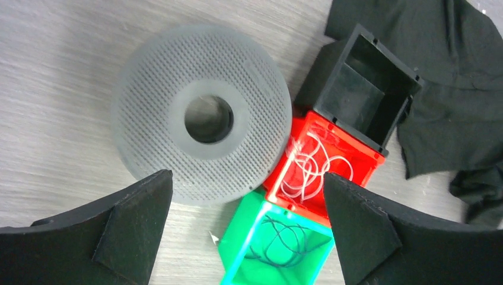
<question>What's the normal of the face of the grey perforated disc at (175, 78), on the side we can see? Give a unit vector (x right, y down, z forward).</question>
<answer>x=0.32, y=0.18, z=-0.93</answer>
